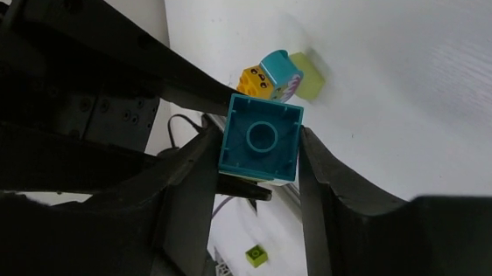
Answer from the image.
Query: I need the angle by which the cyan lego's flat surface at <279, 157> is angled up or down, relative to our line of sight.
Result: 9° up
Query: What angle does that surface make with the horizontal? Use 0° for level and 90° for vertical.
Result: 70°
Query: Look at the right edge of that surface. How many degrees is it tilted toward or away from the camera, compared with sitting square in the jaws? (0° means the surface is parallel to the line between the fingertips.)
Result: 3° away
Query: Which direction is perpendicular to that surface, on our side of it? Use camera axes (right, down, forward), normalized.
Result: (-0.02, -0.21, -0.98)
